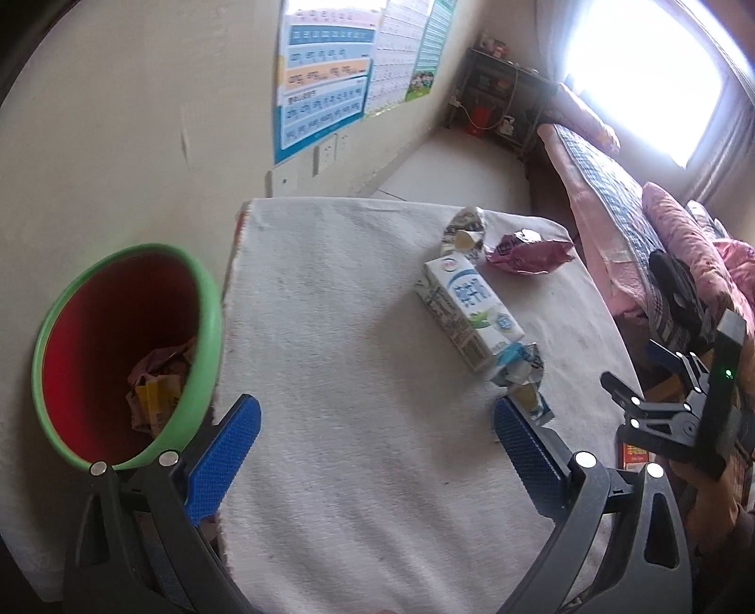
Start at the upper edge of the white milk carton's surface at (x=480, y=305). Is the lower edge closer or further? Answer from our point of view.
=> Closer.
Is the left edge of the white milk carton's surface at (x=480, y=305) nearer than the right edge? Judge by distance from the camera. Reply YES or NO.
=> YES
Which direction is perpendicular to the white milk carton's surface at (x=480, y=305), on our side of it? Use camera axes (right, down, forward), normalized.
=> (0.20, -0.55, -0.81)
